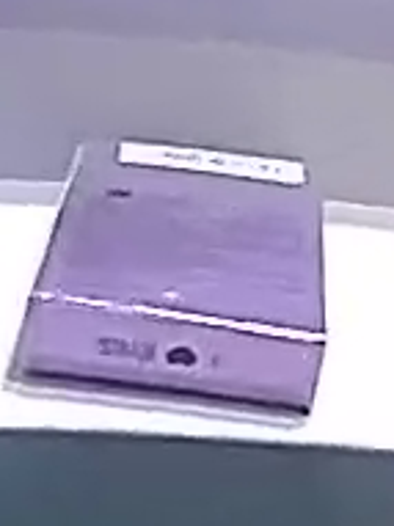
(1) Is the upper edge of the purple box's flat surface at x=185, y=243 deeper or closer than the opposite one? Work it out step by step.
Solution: Normal (right, down, forward): (0.14, -0.91, -0.40)
Result: Deeper.
